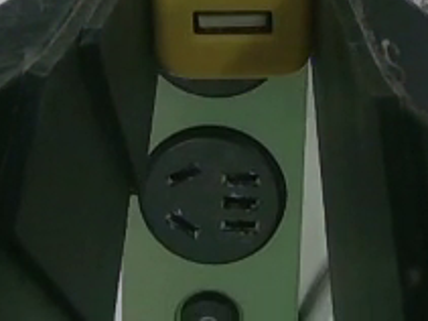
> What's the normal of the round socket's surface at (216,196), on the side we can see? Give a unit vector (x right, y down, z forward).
[-0.09, 0.51, -0.85]
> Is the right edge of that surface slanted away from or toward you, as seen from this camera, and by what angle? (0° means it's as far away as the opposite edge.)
6° toward me
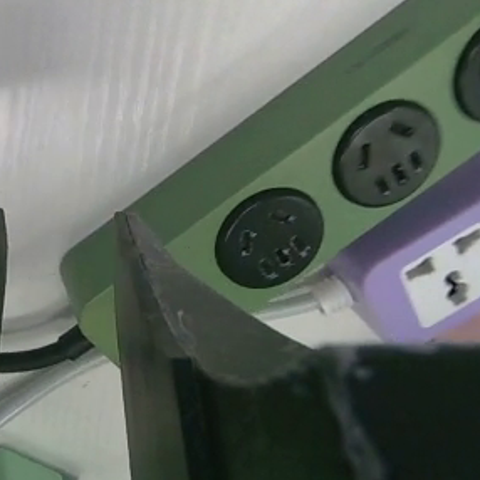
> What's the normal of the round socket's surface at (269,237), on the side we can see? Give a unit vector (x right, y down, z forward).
[0.41, 0.54, -0.74]
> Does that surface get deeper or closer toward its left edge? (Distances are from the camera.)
Closer
